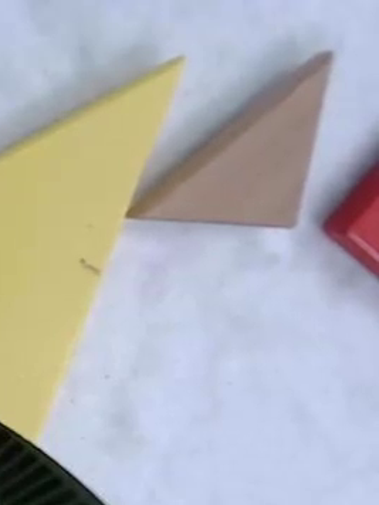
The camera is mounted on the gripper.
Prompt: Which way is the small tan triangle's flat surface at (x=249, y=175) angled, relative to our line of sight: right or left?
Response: right

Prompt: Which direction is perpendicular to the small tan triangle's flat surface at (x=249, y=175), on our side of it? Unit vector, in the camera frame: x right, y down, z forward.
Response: (0.36, 0.16, -0.92)

